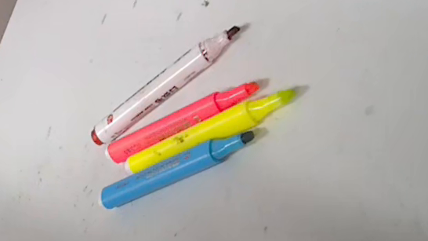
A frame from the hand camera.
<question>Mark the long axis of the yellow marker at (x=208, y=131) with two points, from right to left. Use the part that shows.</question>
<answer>(x=296, y=93) and (x=127, y=165)</answer>
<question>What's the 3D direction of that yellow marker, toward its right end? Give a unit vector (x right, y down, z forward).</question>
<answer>[0.84, -0.33, -0.43]</answer>
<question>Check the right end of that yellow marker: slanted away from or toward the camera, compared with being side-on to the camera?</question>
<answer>Toward.</answer>
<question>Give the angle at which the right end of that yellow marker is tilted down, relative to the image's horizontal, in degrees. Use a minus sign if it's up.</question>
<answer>-23</answer>
